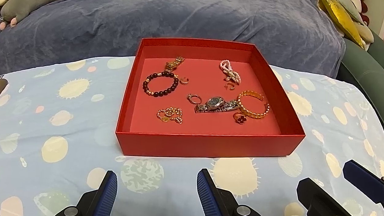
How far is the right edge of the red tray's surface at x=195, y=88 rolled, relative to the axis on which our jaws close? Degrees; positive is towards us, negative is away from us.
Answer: 3
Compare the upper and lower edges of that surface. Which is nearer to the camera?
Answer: the lower edge
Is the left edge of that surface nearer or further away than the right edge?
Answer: nearer
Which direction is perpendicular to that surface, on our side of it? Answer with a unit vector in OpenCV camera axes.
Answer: (0.09, -0.68, -0.72)
